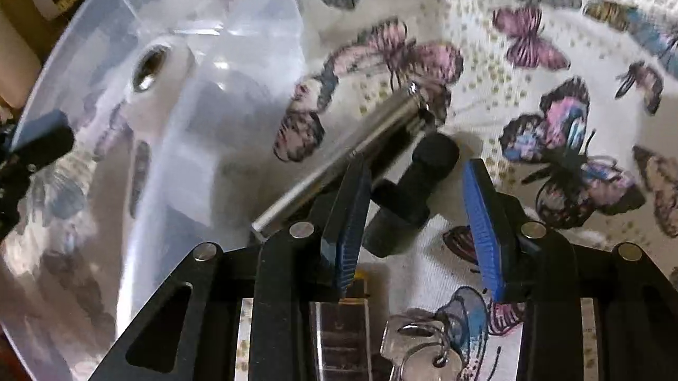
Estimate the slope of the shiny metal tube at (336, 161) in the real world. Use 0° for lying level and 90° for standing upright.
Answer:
3°
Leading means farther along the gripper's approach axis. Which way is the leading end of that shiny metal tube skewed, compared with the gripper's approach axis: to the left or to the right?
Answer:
to the right
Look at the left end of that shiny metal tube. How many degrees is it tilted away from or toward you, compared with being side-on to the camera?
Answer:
6° toward me
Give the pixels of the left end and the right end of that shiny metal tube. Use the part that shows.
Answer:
(253, 232) and (421, 89)
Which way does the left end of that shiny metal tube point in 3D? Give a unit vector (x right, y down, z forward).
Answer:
(-0.75, 0.66, -0.03)
